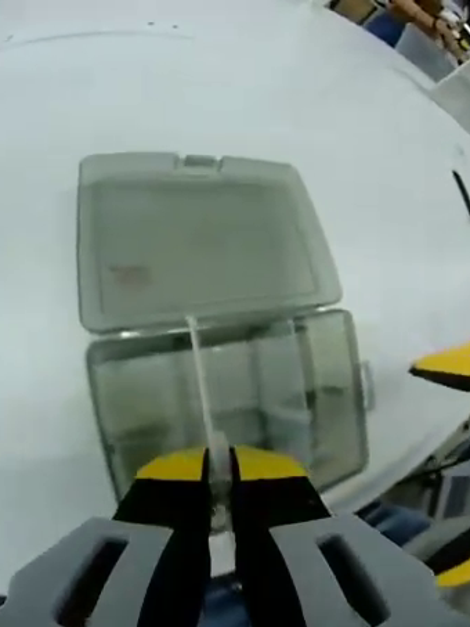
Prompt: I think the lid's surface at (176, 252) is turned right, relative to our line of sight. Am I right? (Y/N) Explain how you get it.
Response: Normal (right, down, forward): (0.45, -0.26, -0.85)
Result: Y

